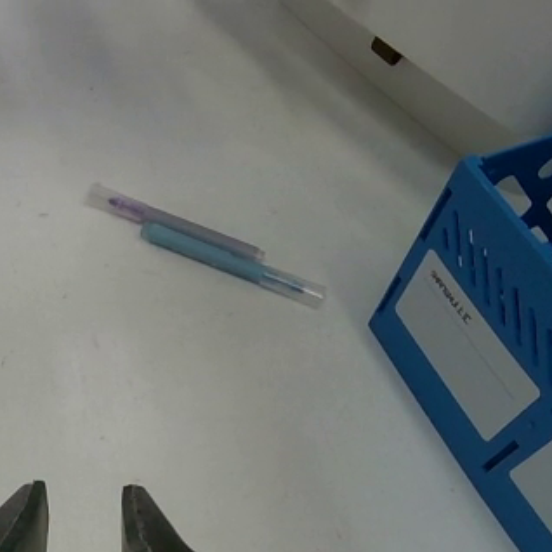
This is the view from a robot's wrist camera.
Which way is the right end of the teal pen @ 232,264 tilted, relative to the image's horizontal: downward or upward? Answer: Downward
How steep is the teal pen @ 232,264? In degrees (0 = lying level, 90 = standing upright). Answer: 3 degrees
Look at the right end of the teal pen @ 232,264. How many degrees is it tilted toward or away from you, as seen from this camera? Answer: 4 degrees toward me
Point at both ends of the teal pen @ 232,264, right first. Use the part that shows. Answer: 324,300 and 141,228
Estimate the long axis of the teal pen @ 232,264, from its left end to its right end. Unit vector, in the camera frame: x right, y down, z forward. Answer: [0.93, 0.38, -0.01]
